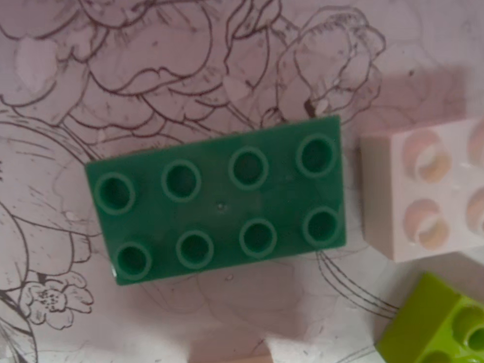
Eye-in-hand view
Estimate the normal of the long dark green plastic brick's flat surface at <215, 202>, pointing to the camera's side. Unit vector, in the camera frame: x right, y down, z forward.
[0.07, 0.14, -0.99]
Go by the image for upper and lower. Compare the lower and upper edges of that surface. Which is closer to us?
Upper.
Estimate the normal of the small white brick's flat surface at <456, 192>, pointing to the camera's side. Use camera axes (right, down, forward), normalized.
[0.04, 0.14, -0.99]
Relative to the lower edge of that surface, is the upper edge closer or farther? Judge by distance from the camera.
Closer.
